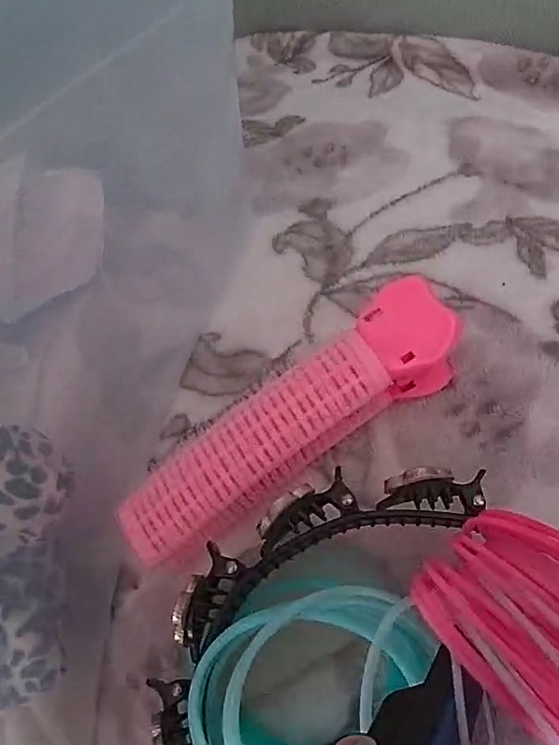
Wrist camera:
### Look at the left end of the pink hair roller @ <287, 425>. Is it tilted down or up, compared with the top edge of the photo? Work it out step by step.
Ends: left <132, 550>; right <455, 315>
Result: down

